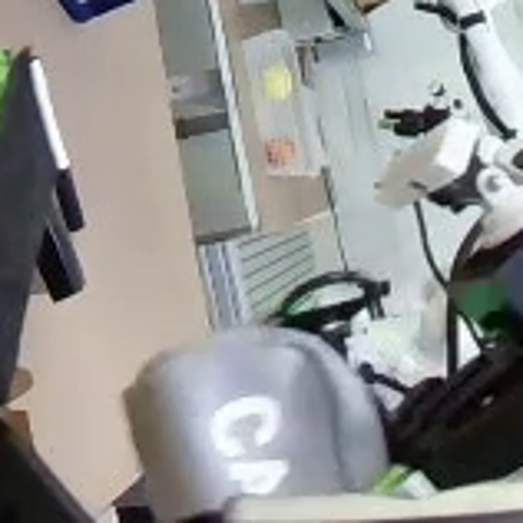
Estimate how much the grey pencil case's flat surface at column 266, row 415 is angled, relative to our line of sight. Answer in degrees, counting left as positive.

-13

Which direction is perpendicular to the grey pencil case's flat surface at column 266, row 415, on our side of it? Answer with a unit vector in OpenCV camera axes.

[0.22, -0.04, -0.97]

